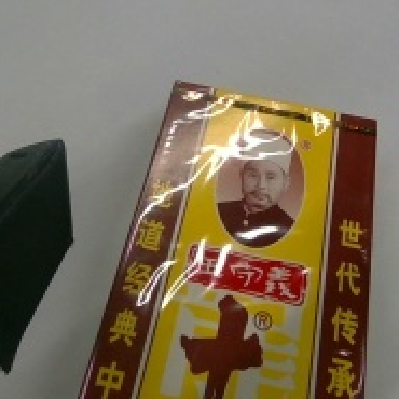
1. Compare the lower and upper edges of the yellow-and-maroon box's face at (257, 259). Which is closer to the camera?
the lower edge
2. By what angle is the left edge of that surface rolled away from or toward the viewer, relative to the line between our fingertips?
toward the viewer by 3 degrees
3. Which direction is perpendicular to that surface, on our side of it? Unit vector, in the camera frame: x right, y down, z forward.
(0.04, -0.36, -0.93)
